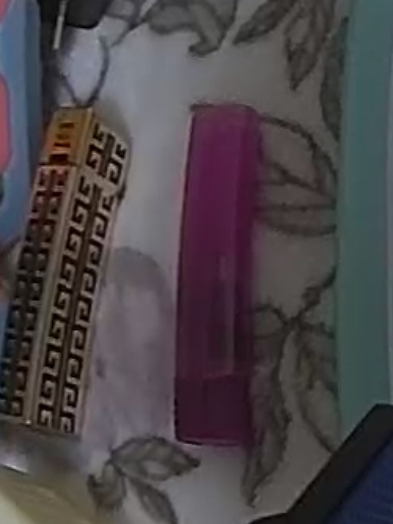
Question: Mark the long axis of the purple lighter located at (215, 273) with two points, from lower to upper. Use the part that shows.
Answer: (212, 445) and (231, 103)

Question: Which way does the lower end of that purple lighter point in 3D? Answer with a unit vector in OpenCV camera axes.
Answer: [-0.09, 0.94, -0.33]

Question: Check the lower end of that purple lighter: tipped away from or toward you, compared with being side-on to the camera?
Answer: Toward

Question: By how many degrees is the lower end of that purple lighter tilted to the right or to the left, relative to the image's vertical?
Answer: Left by 3°

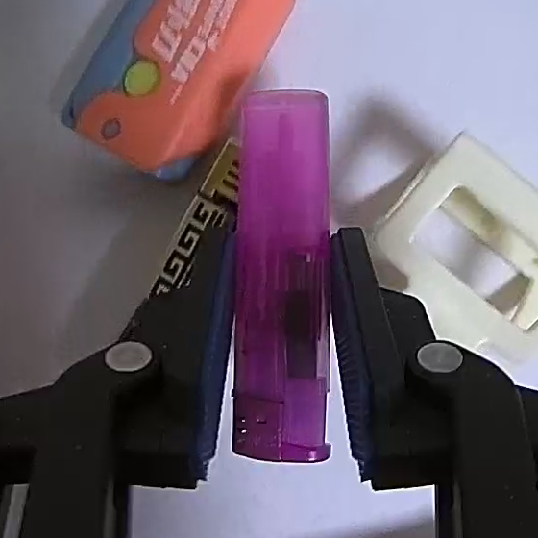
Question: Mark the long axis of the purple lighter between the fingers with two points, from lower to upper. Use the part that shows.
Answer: (281, 463) and (283, 90)

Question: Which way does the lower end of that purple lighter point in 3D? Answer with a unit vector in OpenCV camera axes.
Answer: [-0.01, 1.00, 0.01]

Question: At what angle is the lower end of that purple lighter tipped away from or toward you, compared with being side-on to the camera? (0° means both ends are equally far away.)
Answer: Away by 2°

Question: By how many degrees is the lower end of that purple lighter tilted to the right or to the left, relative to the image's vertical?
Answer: 0°

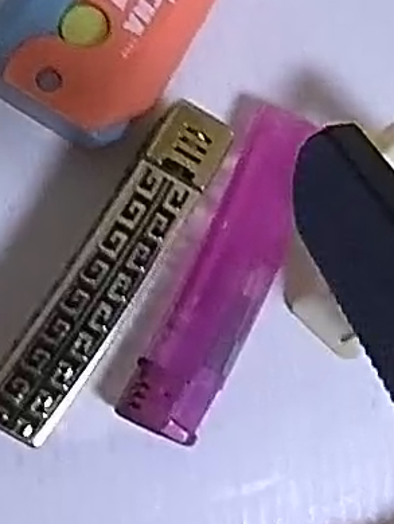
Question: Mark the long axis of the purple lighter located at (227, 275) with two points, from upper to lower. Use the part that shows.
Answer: (289, 110) and (153, 434)

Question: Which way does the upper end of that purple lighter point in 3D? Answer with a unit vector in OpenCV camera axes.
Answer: [0.36, -0.92, 0.12]

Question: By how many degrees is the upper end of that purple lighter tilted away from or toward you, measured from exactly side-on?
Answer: Away by 7°

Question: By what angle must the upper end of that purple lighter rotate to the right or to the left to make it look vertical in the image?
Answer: Turn it left by 23°

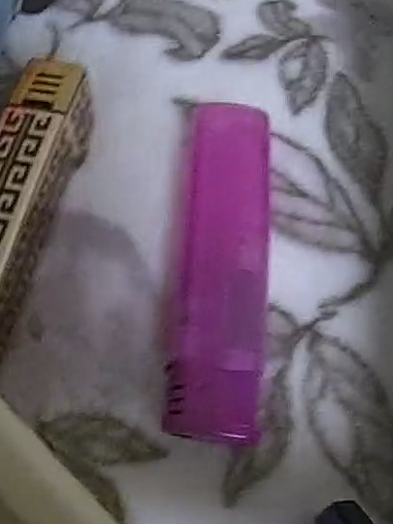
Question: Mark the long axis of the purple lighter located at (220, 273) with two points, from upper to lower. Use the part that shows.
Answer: (226, 104) and (206, 442)

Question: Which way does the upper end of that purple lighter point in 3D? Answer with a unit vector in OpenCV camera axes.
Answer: [0.07, -0.91, 0.42]

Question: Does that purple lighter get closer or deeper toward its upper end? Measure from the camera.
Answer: Deeper

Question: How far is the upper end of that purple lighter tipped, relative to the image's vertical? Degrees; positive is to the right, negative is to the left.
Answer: 3

